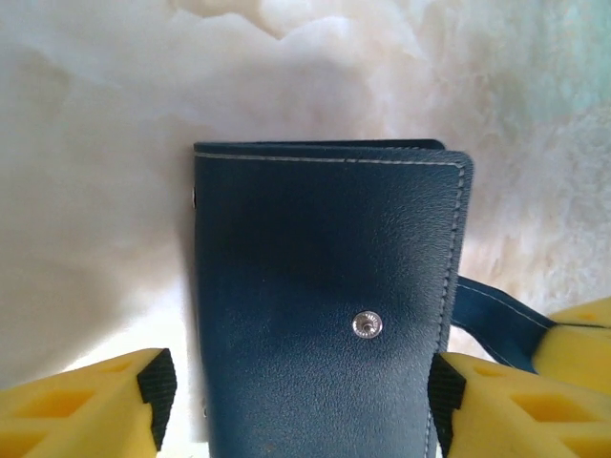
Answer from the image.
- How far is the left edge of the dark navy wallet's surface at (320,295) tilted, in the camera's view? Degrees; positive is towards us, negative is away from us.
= 2
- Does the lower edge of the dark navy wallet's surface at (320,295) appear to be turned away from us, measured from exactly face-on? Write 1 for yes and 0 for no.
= 1
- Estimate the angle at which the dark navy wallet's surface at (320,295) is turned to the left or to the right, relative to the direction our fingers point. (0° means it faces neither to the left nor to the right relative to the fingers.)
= to the left by 1°
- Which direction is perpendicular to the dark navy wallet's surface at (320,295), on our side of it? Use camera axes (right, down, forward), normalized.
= [-0.01, 0.25, -0.97]
